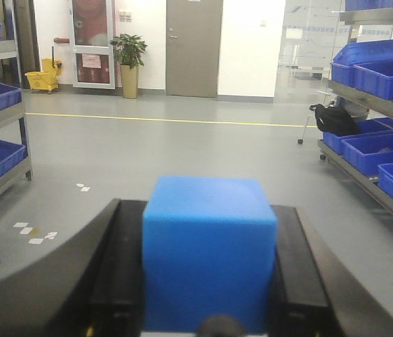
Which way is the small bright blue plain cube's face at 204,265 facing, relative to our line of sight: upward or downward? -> Down.
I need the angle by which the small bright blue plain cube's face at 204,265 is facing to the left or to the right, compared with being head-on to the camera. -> 0°.
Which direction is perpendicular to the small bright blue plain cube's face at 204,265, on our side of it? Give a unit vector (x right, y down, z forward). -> (-0.02, 0.35, -0.94)
